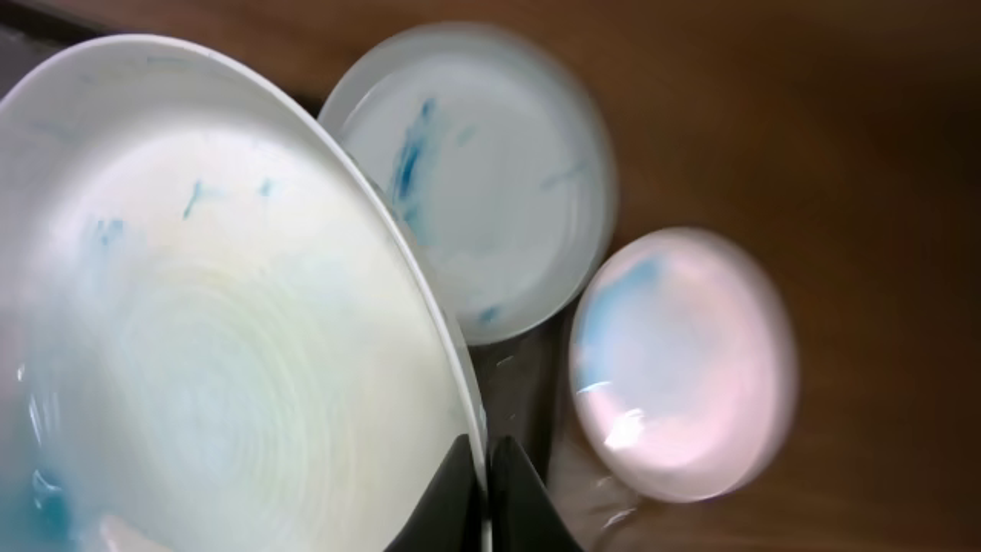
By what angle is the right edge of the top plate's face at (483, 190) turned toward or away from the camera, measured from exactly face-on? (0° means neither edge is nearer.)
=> away by 18 degrees
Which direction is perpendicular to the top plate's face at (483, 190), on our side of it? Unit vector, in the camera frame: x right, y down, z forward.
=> x=0.31, y=-0.03, z=-0.95
